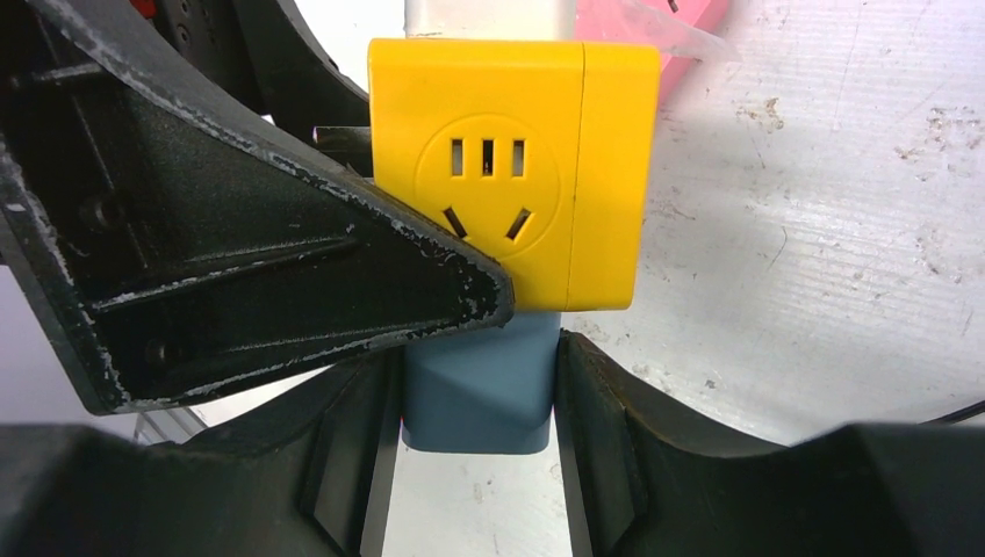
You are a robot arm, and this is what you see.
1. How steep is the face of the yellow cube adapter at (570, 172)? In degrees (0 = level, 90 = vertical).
43°
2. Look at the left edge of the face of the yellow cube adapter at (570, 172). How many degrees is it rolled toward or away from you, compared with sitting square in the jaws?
toward me by 2°
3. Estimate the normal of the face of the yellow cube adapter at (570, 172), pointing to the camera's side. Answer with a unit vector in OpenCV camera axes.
x=0.04, y=0.30, z=-0.95
